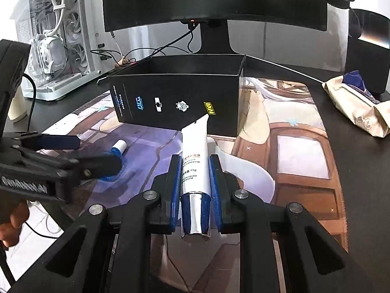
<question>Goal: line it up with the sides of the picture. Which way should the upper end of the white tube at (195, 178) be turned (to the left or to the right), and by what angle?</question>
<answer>0 degrees</answer>
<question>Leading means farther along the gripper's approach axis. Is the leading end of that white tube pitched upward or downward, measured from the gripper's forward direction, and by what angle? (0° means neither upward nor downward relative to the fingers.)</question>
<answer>Up by 17 degrees</answer>
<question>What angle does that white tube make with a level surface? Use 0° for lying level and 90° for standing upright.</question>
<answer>3 degrees</answer>
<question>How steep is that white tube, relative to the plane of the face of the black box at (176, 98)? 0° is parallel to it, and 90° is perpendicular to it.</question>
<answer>71 degrees</answer>
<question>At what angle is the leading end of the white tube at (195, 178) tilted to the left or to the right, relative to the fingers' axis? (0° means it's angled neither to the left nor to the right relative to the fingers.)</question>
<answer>0 degrees</answer>
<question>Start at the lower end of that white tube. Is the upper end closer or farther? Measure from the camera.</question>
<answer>Farther</answer>
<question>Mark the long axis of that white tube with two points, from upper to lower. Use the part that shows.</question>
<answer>(194, 114) and (195, 241)</answer>
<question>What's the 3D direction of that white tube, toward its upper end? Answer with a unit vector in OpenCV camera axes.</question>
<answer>(0.00, -0.66, 0.75)</answer>
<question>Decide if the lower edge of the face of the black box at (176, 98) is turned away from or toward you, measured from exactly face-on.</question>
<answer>Away</answer>
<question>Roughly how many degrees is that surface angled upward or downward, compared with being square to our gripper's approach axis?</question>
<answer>Down by 16 degrees</answer>
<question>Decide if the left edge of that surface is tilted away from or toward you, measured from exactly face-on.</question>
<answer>Away</answer>
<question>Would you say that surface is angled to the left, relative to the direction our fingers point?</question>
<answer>Yep</answer>
